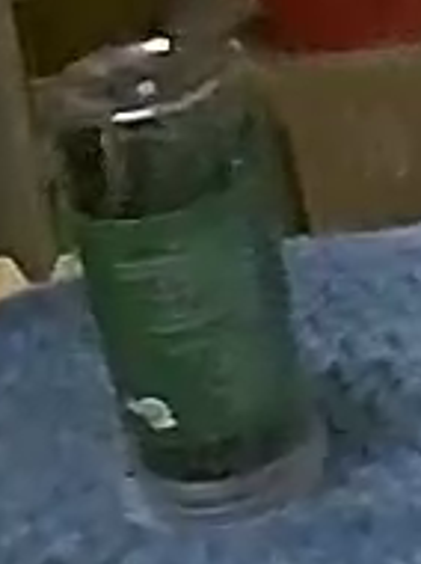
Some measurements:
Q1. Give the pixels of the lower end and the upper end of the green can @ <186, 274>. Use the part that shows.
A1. <237, 504> and <142, 42>

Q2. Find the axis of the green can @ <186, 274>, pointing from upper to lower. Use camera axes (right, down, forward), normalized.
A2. x=0.19, y=0.89, z=0.41

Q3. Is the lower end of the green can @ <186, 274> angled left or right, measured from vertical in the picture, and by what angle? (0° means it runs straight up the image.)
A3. 12 deg right

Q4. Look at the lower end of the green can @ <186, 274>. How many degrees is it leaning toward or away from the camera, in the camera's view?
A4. 24 deg away from the camera

